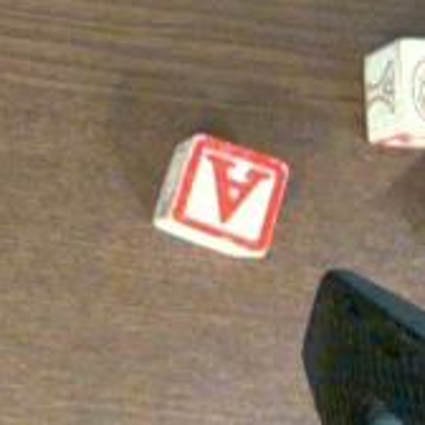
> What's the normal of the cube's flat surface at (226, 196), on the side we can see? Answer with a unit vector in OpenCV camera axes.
[0.22, -0.07, -0.97]
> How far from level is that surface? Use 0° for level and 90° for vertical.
1 deg
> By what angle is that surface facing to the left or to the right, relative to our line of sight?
right by 14 deg
